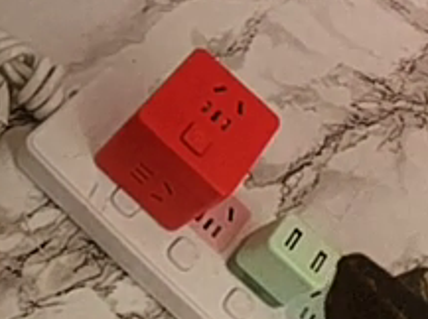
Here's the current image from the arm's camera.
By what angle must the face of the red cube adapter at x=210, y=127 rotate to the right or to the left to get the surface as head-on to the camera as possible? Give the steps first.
Normal (right, down, forward): (0.47, -0.38, -0.79)
Result: Turn it 31° left.

